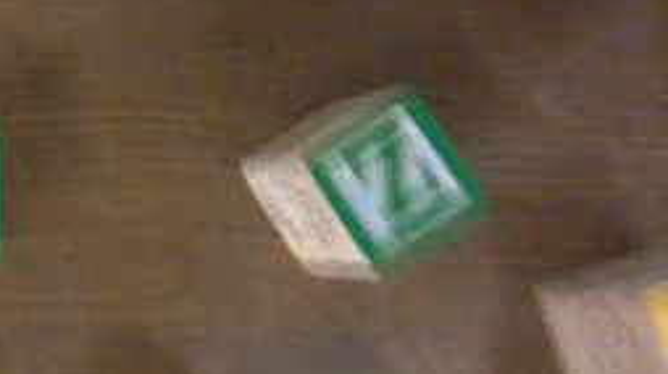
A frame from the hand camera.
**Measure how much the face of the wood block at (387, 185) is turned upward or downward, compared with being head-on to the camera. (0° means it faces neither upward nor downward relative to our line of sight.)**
upward by 5°

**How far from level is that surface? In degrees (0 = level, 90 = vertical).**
2°

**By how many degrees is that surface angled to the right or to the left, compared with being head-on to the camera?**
to the right by 30°

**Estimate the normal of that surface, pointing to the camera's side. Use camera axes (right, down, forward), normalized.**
(0.45, -0.08, -0.89)

